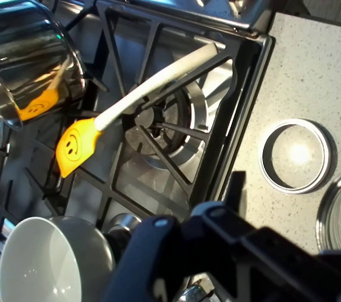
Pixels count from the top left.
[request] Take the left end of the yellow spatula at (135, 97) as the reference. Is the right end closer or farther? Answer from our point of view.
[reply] Closer.
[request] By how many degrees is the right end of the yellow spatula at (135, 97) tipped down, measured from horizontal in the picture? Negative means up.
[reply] -36
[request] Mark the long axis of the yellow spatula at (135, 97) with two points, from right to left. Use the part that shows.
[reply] (213, 42) and (45, 161)
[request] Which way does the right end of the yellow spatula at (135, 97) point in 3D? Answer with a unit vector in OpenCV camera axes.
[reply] [0.70, -0.45, -0.55]
